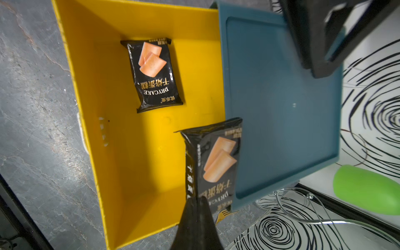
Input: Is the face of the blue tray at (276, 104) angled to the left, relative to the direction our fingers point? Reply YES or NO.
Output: NO
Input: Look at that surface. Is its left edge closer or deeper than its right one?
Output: Closer.
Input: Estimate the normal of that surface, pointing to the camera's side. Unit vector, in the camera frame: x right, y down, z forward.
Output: x=0.40, y=0.10, z=-0.91
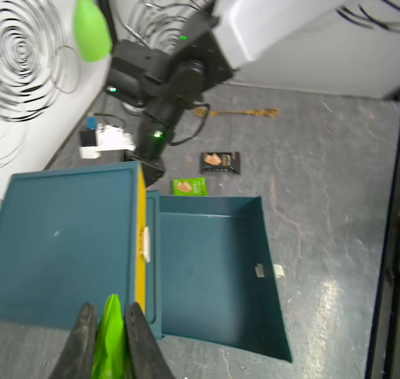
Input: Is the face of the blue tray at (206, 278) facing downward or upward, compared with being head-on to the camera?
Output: Up.
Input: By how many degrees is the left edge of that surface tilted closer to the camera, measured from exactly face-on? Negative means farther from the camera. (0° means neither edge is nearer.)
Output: 8
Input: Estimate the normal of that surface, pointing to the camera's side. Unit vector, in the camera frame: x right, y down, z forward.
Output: x=0.09, y=-0.49, z=-0.86
